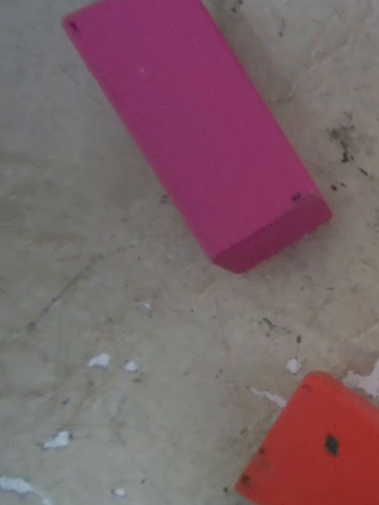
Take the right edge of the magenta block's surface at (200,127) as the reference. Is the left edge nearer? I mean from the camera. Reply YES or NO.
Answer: NO
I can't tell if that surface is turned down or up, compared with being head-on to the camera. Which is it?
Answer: up
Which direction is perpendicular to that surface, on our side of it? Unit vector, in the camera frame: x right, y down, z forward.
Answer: (-0.51, -0.17, -0.84)
